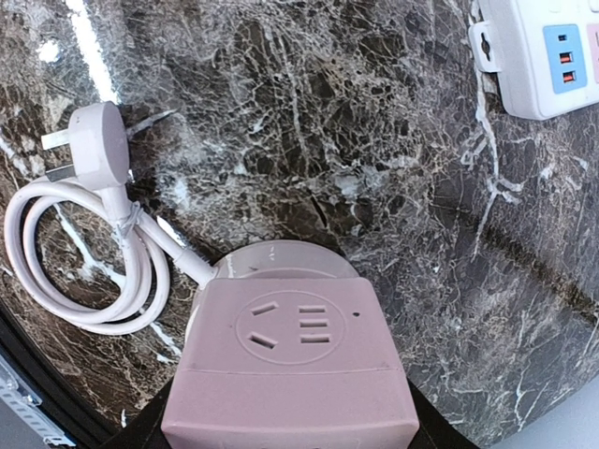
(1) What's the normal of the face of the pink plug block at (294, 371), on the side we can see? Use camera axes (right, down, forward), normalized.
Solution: x=0.02, y=-0.90, z=-0.44
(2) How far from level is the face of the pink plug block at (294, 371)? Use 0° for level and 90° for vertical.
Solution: 86°
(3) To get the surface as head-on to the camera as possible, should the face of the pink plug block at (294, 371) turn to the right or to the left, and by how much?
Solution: Turn it 1° left
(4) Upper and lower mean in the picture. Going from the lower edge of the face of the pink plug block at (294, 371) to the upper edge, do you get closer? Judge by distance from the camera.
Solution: No
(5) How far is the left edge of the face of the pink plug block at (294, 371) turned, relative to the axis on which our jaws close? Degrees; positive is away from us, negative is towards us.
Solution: -1
